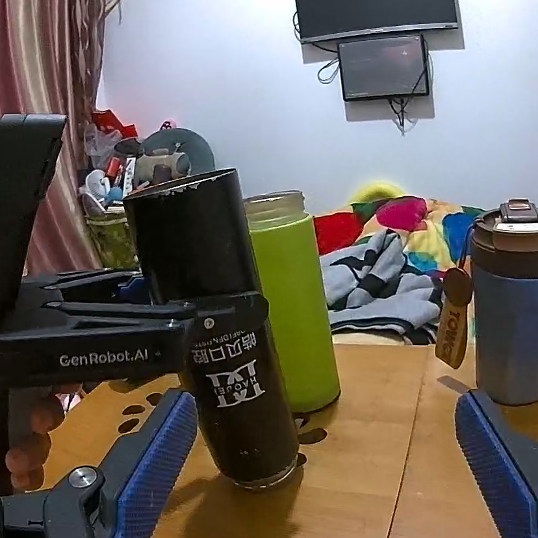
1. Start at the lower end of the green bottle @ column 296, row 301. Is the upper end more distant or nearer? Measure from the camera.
Nearer.
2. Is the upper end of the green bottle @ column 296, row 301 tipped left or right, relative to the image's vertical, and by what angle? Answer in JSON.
{"direction": "left", "degrees": 11}
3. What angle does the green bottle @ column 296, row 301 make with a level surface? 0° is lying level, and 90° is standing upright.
88 degrees.
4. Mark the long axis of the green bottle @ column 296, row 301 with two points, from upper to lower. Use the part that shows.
column 275, row 191 and column 318, row 411
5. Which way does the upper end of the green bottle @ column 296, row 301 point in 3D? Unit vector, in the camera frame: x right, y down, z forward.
[-0.20, -0.94, -0.26]
